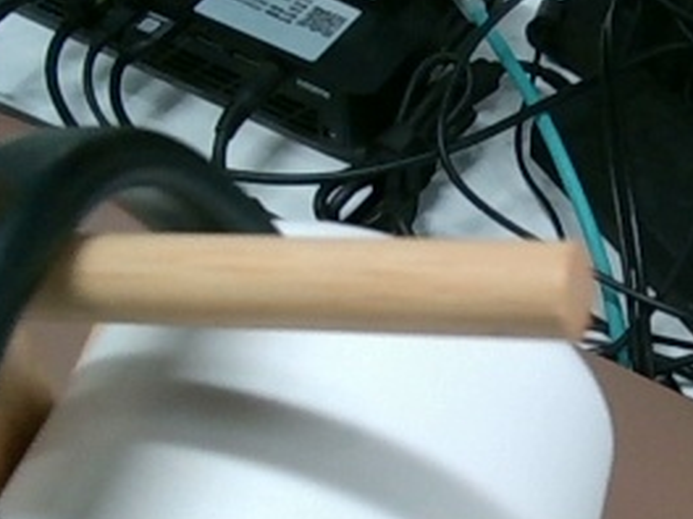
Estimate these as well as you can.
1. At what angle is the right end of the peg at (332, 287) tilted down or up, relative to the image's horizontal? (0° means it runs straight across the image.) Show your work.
Ends: right (594, 296); left (30, 276)
Result: 2 degrees down
